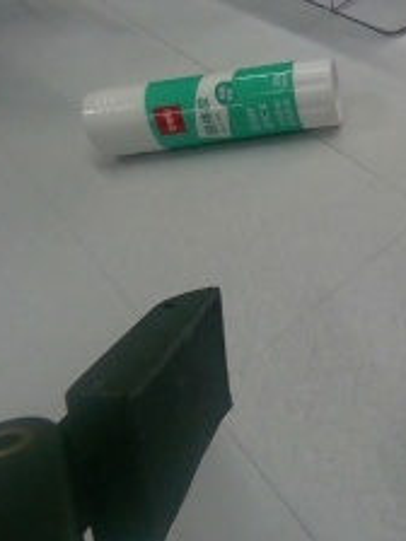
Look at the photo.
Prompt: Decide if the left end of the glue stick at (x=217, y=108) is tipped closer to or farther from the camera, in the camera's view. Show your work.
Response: Ends: left (x=85, y=129); right (x=338, y=90)
Axis, right to left (right, down, forward): [-0.92, 0.12, 0.38]
Result: Farther.

